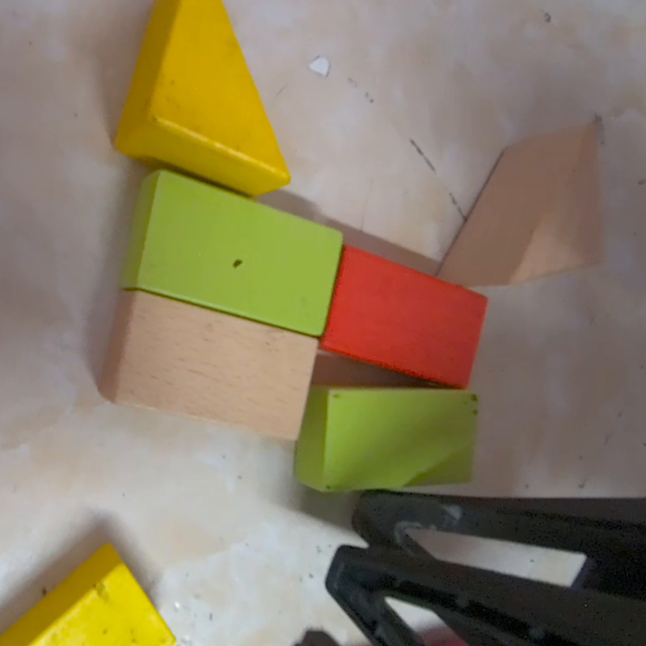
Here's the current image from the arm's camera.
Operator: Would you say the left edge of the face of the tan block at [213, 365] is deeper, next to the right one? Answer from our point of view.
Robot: no
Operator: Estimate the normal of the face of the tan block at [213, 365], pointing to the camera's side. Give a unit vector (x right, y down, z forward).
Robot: (0.61, 0.04, -0.79)
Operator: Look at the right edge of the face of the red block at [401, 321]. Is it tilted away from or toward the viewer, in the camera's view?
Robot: away from the viewer
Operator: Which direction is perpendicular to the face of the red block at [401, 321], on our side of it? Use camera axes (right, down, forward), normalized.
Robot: (0.61, 0.04, -0.79)
